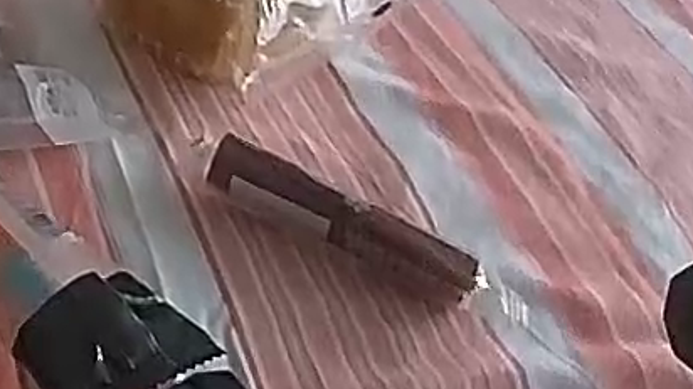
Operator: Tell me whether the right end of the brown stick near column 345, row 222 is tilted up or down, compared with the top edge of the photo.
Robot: down
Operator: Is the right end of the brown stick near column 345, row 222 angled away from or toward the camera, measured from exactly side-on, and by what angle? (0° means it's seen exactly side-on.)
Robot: toward by 4 degrees
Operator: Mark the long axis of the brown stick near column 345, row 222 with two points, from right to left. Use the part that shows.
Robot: column 477, row 289 and column 209, row 156
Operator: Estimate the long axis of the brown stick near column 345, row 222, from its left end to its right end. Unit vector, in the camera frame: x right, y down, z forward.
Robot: x=0.91, y=0.42, z=-0.07
